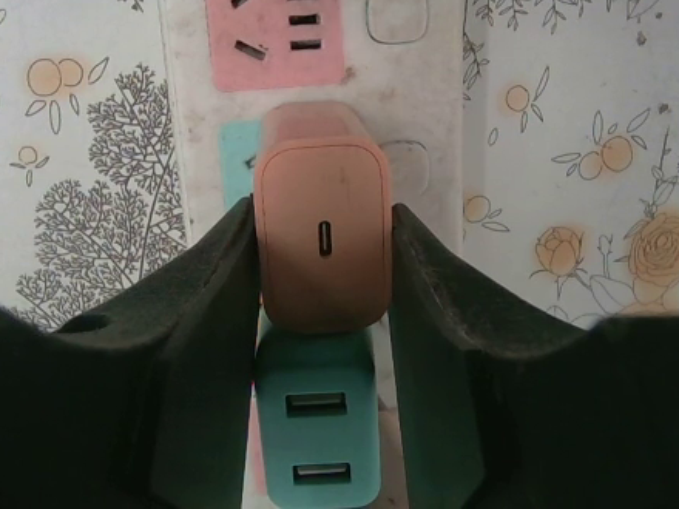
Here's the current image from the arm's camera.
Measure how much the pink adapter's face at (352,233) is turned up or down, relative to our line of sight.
19 degrees down
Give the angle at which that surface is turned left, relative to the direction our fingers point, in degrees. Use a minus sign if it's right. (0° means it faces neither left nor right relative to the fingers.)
-2
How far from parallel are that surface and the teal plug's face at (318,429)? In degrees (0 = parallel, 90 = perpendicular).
3 degrees
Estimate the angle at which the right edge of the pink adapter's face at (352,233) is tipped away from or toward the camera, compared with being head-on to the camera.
3 degrees away from the camera
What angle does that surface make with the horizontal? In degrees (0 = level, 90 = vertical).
7 degrees
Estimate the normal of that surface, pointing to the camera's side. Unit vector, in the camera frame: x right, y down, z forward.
x=0.03, y=0.36, z=-0.93
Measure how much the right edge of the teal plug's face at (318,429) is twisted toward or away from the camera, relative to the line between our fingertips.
2 degrees away from the camera
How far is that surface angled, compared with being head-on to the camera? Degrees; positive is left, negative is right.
-1
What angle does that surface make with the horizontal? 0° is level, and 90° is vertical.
5 degrees
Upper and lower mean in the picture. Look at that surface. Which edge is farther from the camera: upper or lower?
the lower edge
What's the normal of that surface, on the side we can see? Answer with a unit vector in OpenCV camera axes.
x=0.05, y=0.40, z=-0.91
